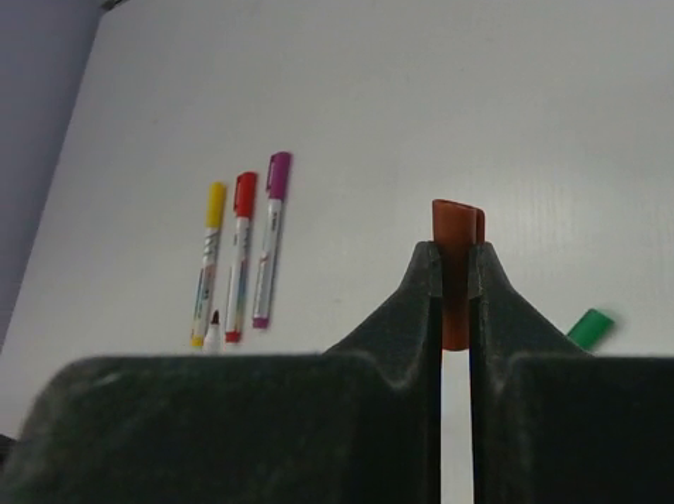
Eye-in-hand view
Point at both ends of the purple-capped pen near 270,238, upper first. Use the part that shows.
282,152 and 259,328

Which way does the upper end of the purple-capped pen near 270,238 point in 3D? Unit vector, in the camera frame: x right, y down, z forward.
[0.07, -0.97, 0.22]

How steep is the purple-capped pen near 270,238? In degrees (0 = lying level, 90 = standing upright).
1°

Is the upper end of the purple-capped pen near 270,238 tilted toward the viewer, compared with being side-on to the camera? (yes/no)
No

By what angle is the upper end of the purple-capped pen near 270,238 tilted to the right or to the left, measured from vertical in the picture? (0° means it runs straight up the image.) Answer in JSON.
{"direction": "right", "degrees": 7}

